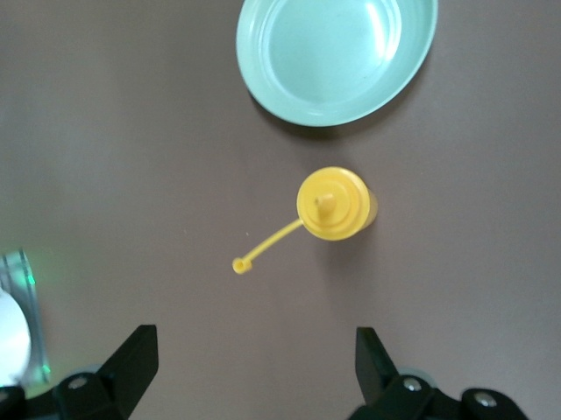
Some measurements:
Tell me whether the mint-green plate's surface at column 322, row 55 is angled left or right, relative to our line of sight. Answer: Left.
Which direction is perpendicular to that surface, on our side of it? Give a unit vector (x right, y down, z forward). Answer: [-0.32, -0.02, -0.95]
